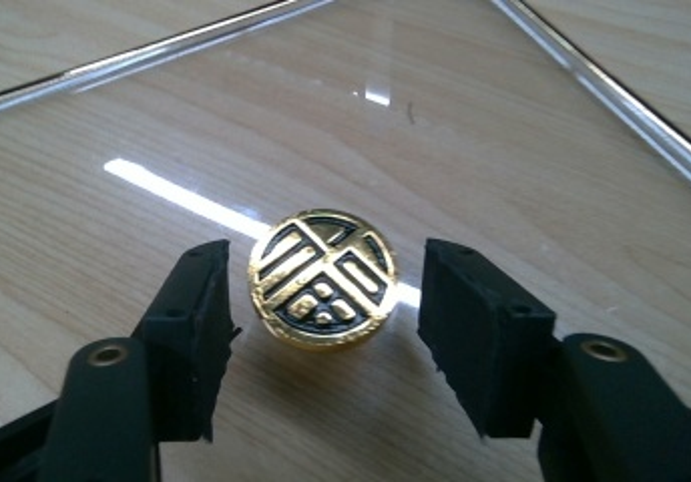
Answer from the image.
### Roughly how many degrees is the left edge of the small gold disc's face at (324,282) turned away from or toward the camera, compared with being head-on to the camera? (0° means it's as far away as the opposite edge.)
0 degrees

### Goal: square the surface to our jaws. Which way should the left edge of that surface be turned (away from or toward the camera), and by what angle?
Turn it toward the camera by 4 degrees

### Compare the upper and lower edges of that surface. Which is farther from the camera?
Upper

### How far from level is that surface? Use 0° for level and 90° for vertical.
2 degrees

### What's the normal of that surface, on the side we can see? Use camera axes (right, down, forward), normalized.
x=0.05, y=-0.44, z=-0.90

